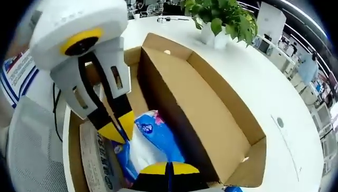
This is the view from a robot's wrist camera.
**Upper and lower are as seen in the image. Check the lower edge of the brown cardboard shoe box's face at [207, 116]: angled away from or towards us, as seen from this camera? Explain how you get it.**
Normal (right, down, forward): [0.49, -0.71, -0.51]
Result: towards us

